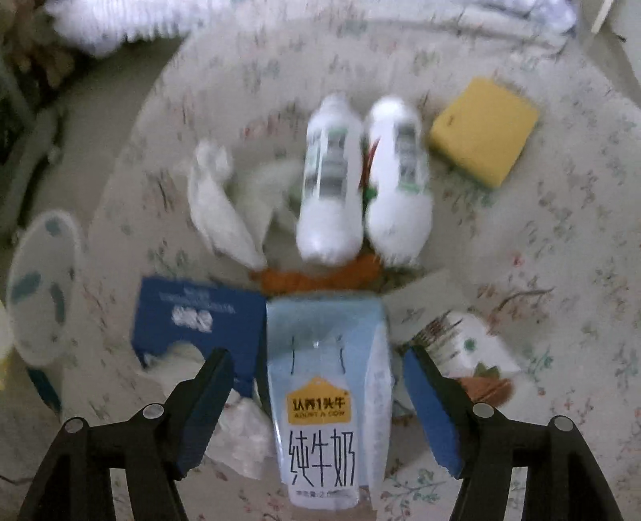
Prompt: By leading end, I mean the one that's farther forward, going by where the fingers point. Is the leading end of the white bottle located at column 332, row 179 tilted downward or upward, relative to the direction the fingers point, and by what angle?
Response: Up by 65 degrees.

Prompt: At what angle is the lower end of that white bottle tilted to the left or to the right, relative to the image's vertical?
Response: Left by 2 degrees.

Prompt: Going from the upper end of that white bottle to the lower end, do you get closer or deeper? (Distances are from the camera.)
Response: Closer.

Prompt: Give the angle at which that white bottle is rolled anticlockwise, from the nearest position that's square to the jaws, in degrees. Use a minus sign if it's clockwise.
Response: -3

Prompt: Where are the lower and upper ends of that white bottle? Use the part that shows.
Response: column 329, row 265 and column 336, row 94

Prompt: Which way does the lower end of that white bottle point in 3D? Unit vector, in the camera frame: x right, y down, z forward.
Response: x=-0.05, y=0.98, z=-0.20

